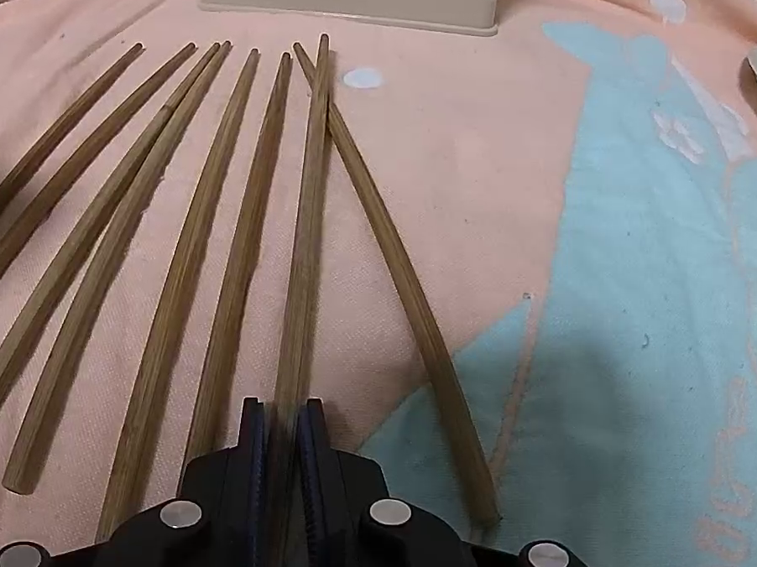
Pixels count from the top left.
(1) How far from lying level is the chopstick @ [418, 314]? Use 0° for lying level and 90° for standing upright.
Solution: 0°.
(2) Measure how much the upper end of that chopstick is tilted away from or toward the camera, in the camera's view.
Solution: Away from the camera by 38°.
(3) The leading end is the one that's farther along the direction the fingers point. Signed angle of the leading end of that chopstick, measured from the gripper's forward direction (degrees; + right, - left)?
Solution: -11
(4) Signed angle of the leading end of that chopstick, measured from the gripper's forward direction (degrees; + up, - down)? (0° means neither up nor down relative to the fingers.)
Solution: 36
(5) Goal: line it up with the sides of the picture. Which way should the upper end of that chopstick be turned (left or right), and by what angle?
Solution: Turn it right by 21°.
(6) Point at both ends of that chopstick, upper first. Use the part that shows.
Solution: [329, 107] and [492, 526]
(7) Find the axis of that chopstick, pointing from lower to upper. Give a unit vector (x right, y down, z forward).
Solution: [-0.28, -0.77, 0.58]
